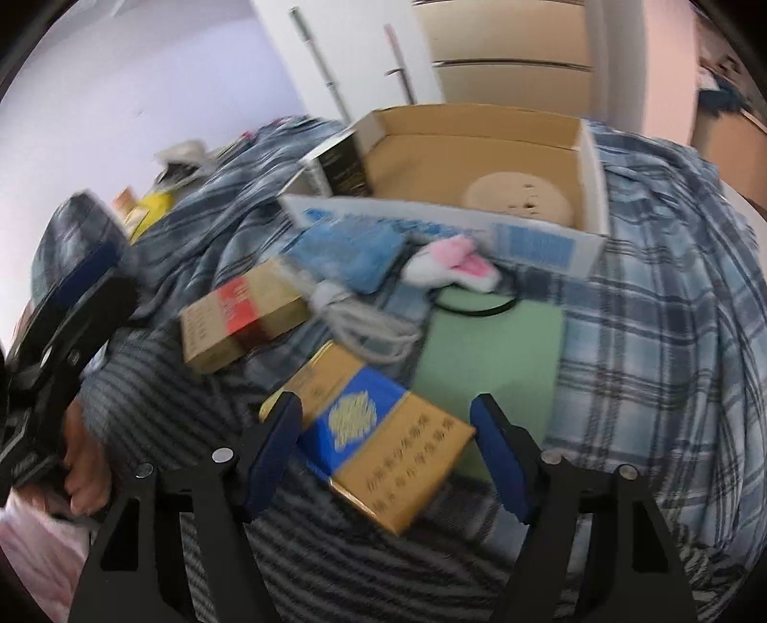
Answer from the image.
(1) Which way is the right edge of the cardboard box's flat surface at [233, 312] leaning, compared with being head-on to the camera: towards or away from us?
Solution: towards us
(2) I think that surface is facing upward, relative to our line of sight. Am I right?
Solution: yes
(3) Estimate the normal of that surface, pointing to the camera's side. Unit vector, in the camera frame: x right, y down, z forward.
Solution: x=-0.10, y=-0.65, z=-0.75
